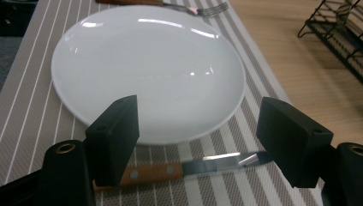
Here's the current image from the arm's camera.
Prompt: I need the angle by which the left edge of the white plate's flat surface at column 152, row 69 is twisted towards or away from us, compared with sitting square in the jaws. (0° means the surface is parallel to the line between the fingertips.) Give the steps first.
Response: Normal (right, down, forward): x=0.18, y=-0.56, z=-0.81
Line between the fingertips: x=1.00, y=0.01, z=0.00
Result: towards by 10°

